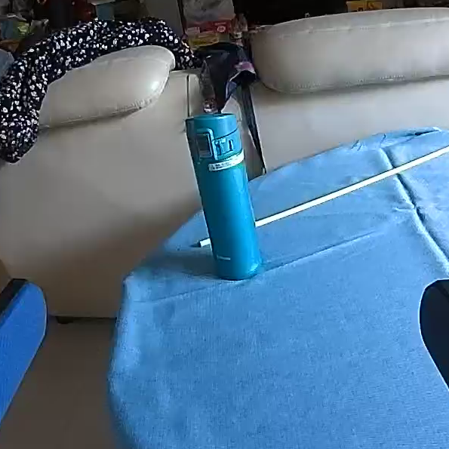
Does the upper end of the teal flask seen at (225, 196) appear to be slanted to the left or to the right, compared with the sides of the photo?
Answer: To the left.
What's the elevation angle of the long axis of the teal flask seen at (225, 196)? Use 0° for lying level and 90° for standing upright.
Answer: 89°.
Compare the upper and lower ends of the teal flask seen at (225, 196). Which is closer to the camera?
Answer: The upper end.
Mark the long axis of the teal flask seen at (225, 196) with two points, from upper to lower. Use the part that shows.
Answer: (210, 112) and (241, 280)
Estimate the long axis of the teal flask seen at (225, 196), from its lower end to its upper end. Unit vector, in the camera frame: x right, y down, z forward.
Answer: [-0.16, -0.84, -0.52]
